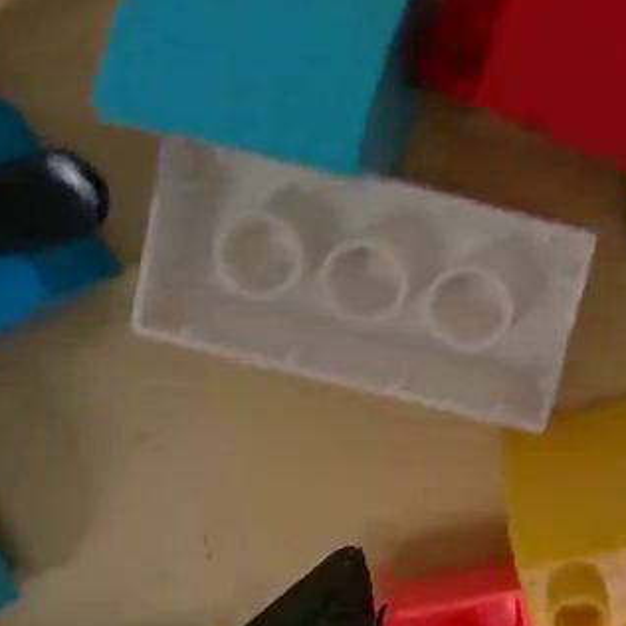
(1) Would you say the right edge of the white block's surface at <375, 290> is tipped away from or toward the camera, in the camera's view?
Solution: toward the camera
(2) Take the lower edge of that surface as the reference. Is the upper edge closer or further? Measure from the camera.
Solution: closer
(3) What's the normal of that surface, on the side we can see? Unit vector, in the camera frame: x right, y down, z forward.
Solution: x=-0.28, y=0.28, z=-0.92
